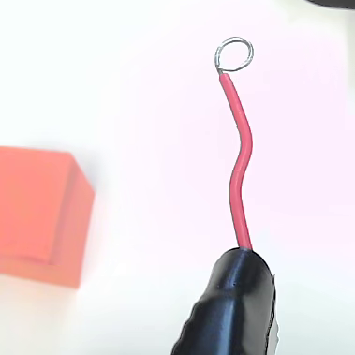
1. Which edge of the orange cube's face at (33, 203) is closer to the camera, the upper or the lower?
lower
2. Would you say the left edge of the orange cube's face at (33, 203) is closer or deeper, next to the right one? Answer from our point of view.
deeper
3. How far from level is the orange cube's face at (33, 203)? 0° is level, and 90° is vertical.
3°
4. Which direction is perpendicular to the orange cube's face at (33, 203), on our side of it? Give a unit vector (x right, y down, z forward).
(-0.11, -0.40, -0.91)
